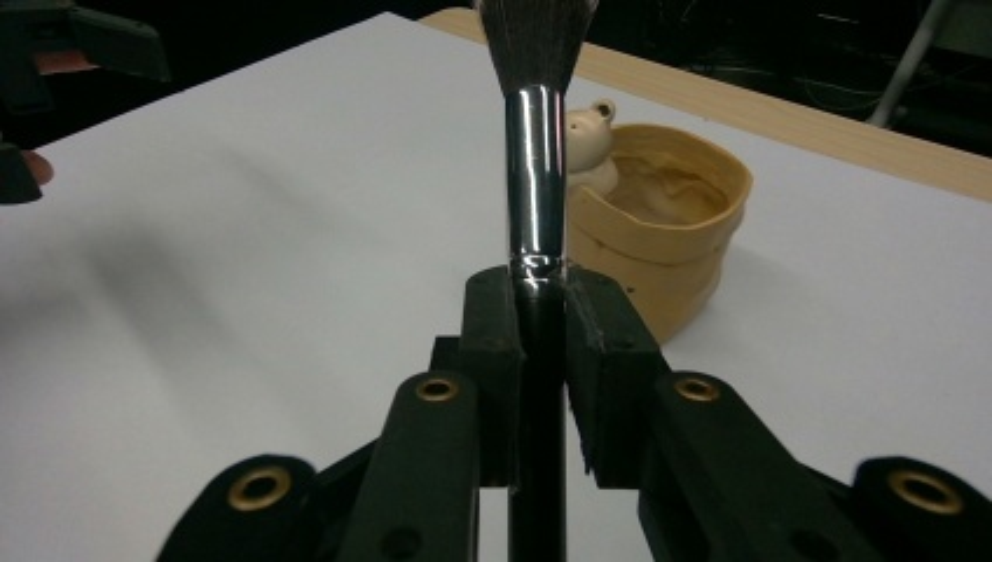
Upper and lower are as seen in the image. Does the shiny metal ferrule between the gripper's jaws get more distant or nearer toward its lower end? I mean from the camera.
nearer

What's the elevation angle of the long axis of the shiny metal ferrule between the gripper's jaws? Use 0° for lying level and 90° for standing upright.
38 degrees

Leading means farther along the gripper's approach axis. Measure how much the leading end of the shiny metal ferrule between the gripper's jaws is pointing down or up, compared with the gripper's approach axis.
up by 67 degrees

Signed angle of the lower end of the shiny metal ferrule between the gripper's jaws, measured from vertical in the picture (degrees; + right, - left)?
1

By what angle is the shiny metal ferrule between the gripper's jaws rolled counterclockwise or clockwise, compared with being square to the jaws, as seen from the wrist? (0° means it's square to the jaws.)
counterclockwise by 1 degree

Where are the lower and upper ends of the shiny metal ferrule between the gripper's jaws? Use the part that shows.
column 539, row 296 and column 534, row 85

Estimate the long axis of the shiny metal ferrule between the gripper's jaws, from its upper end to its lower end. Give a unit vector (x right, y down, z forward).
(0.02, 1.00, -0.08)

